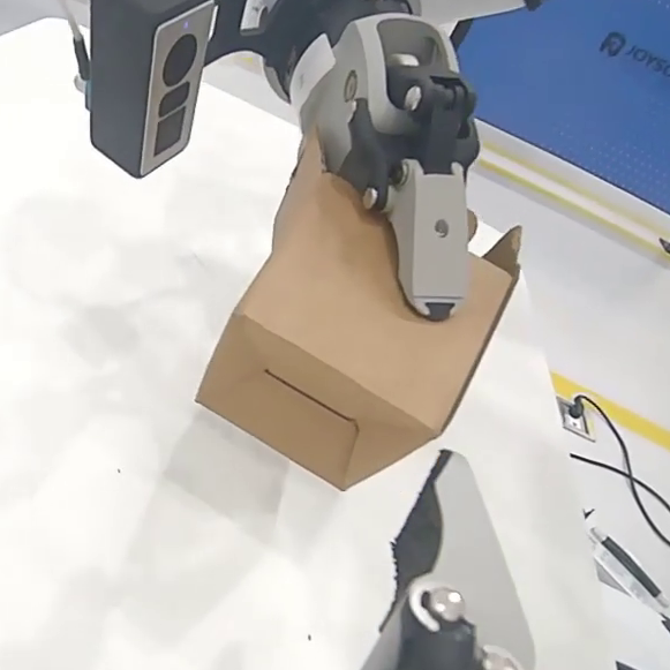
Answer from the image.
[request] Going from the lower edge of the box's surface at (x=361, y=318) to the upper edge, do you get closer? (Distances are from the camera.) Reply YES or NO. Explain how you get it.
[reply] Normal (right, down, forward): (0.33, -0.47, -0.82)
Result: NO
